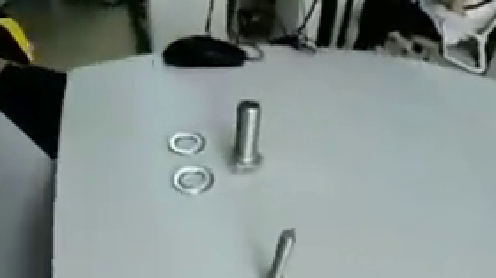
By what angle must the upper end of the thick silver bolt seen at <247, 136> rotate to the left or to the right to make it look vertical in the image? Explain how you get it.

Ends: upper <249, 101>; lower <245, 171>
Result: Turn it 3° to the left.

